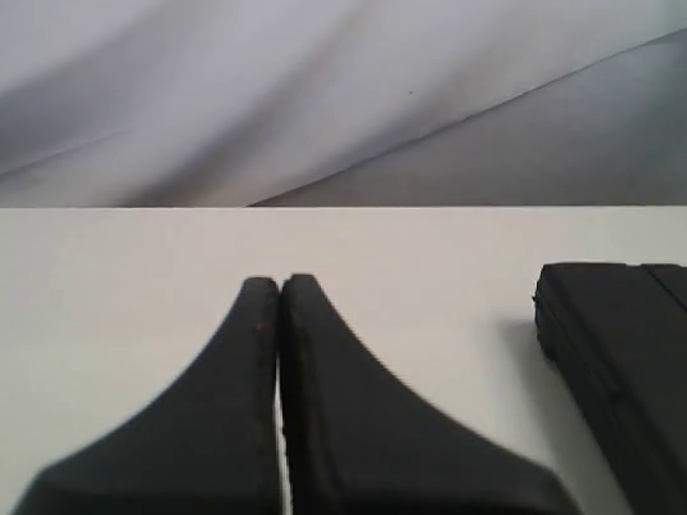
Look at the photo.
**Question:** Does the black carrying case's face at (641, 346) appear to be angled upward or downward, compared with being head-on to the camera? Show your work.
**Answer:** Normal (right, down, forward): (0.03, -0.89, -0.46)
Result: Up.

